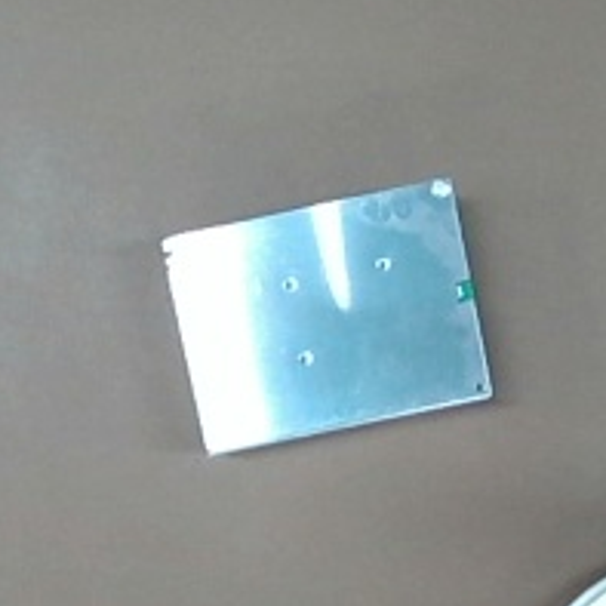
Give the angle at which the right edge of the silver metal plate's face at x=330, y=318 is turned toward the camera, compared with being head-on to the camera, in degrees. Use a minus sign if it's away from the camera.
-1

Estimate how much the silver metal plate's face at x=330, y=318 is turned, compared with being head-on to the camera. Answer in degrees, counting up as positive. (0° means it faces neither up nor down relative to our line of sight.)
0

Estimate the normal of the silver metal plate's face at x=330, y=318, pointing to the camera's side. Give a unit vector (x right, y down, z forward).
(0.00, -0.02, -1.00)

